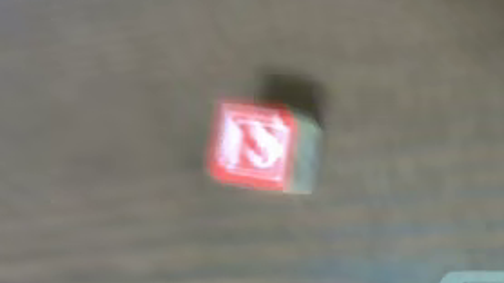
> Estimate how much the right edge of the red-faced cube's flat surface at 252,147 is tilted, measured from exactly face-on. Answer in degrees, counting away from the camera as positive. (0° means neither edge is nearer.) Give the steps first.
Normal (right, down, forward): [-0.40, -0.03, -0.92]
Result: -23
